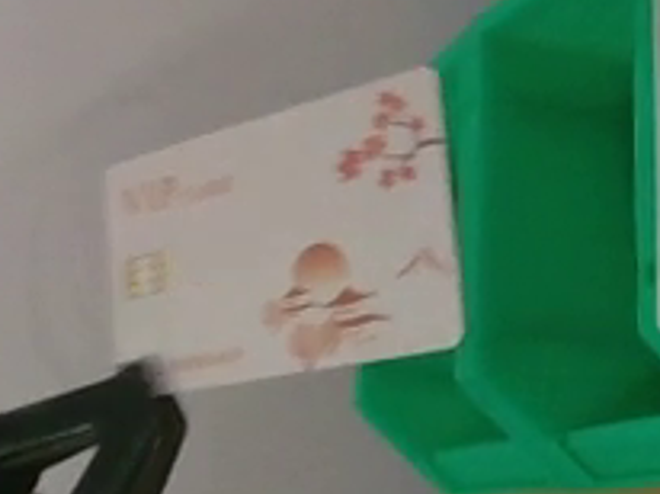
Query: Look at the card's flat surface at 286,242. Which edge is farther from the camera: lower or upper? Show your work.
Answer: Normal (right, down, forward): x=-0.53, y=-0.17, z=-0.83
Result: the upper edge
